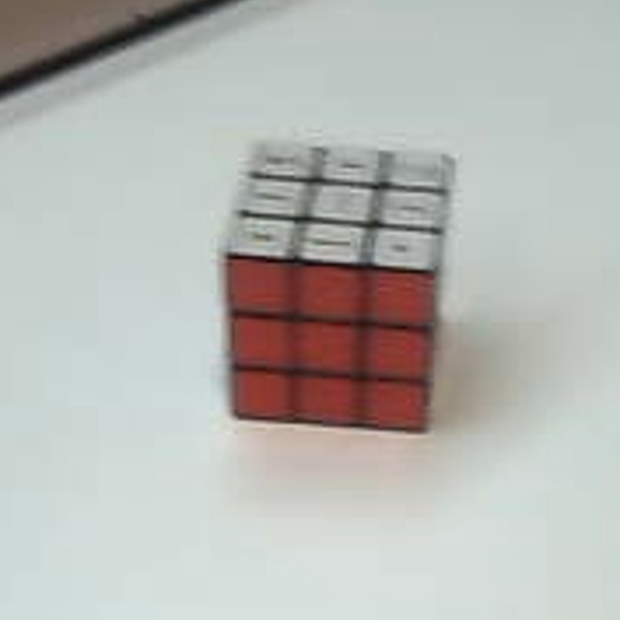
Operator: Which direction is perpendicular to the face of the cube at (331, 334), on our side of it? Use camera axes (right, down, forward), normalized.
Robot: x=-0.13, y=0.60, z=-0.79
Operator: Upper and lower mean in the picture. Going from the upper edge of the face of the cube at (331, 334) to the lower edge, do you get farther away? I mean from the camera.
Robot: Yes.
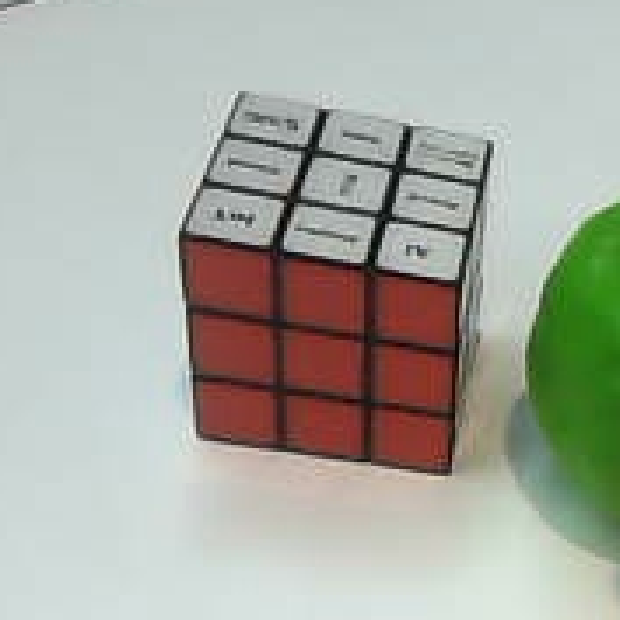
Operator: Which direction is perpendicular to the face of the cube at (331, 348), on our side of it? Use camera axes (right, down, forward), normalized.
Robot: x=-0.20, y=0.61, z=-0.77
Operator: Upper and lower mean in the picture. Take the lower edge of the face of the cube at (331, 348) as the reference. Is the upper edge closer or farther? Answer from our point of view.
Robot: Closer.
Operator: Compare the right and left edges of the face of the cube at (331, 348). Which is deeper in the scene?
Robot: The left edge.
